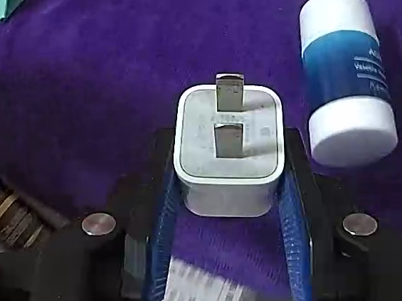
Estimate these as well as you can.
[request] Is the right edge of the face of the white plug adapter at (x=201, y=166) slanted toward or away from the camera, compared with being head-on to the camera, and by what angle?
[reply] 2° away.
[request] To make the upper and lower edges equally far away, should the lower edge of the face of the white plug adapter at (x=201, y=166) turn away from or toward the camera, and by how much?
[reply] Turn it 16° away from the camera.
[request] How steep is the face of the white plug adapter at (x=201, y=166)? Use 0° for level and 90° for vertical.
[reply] 10°.
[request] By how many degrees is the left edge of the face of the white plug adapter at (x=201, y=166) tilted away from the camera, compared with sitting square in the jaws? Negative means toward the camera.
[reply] -5
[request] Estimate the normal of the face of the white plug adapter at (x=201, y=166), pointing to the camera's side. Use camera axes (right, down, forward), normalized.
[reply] (0.03, -0.32, -0.95)
